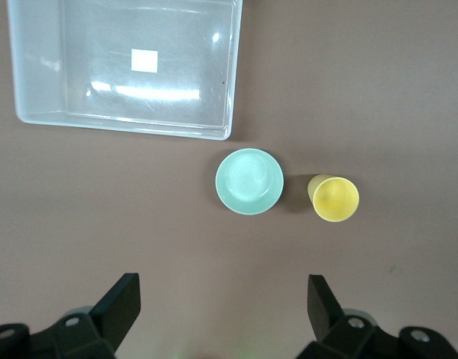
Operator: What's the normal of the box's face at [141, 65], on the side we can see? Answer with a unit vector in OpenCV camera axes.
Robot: (-0.03, 0.21, -0.98)
